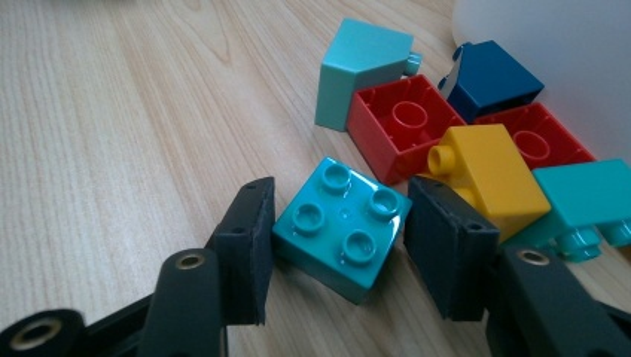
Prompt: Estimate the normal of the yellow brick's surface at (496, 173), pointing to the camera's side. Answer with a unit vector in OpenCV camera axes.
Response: [0.04, -0.52, -0.86]

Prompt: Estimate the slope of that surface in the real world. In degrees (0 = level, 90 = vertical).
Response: 3 degrees

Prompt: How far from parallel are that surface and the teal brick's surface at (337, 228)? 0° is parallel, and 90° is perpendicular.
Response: 2 degrees

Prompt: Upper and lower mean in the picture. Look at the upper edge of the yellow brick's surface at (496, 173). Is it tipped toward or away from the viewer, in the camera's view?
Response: Away

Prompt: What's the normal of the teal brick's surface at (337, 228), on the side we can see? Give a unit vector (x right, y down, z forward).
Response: [0.01, -0.53, -0.85]

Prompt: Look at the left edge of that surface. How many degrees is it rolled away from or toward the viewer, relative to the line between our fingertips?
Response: 0 degrees

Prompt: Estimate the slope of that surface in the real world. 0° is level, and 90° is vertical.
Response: 4 degrees

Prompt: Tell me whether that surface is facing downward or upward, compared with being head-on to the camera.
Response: Up

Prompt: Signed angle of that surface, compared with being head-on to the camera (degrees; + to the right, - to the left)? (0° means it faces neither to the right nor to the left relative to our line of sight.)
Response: 4

